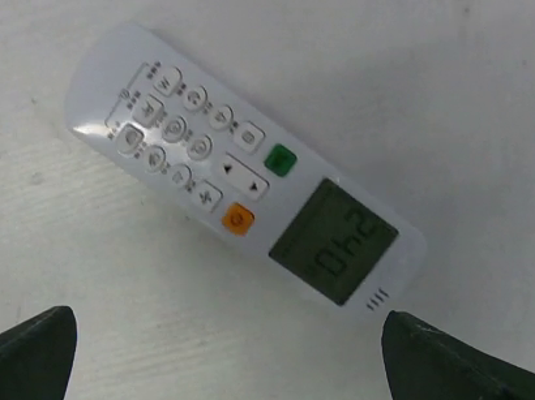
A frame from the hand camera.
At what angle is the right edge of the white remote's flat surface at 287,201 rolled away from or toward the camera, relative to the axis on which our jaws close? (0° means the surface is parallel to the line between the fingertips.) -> 0°
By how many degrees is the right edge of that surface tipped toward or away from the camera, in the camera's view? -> 6° away from the camera
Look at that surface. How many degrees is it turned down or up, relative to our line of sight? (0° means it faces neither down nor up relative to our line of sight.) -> 6° down
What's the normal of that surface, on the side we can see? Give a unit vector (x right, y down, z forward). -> x=0.07, y=0.11, z=-0.99
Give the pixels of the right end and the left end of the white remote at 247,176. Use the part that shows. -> 401,290 and 85,57
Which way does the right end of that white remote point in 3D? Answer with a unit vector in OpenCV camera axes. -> x=0.80, y=0.59, z=0.12
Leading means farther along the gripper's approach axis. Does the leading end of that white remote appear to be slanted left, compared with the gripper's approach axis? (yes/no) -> Yes
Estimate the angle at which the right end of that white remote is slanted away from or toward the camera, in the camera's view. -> 4° away from the camera
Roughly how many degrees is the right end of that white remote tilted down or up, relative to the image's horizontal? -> 36° down
